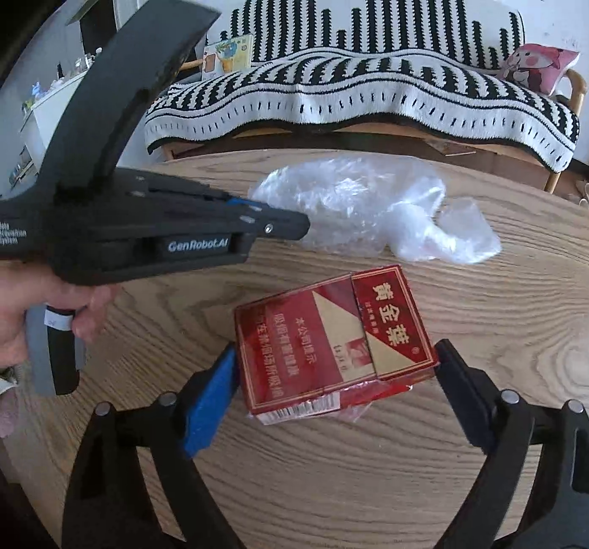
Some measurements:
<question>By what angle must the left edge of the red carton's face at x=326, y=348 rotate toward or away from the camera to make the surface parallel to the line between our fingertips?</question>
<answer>Turn it toward the camera by 4 degrees.</answer>
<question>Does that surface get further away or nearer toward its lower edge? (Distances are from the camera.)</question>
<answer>Nearer.</answer>
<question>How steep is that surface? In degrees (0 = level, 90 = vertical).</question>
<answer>1 degree.</answer>
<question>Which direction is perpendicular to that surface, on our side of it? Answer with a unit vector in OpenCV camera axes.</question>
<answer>(-0.20, -0.58, -0.79)</answer>
